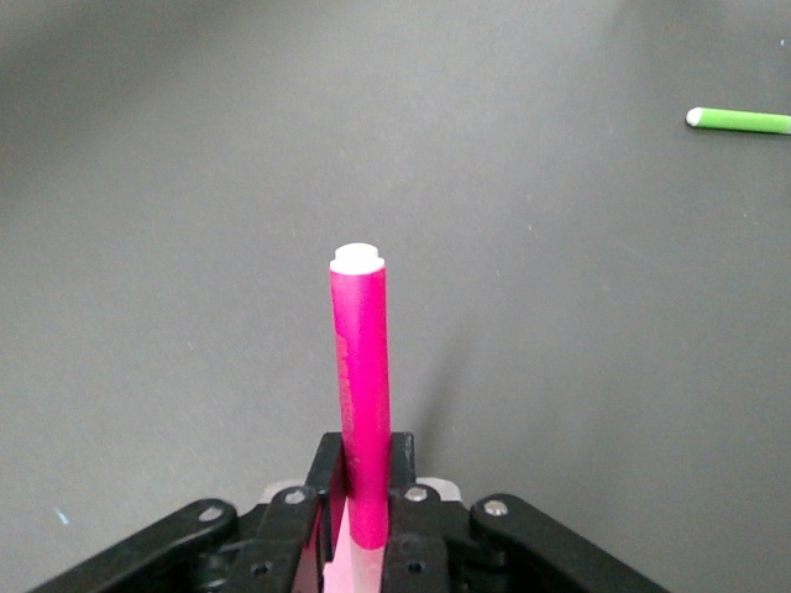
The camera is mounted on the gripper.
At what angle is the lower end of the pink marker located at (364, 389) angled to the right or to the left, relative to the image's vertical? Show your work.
Ends: lower (374, 549); upper (355, 243)
Result: To the right by 3 degrees.
